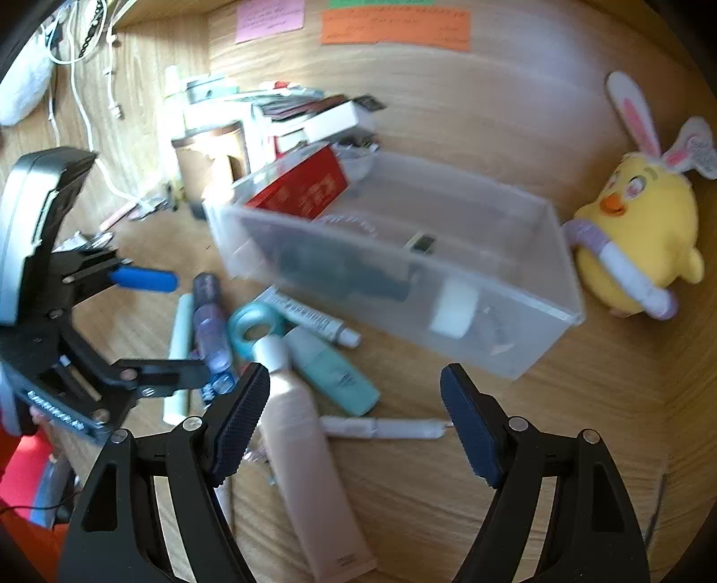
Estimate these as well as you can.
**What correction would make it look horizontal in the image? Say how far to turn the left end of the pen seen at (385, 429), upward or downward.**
turn it down by 1°

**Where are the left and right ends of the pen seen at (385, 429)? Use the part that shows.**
(319, 425) and (452, 428)

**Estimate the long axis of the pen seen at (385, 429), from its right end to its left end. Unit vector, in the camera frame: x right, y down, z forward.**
x=-1.00, y=-0.07, z=-0.01

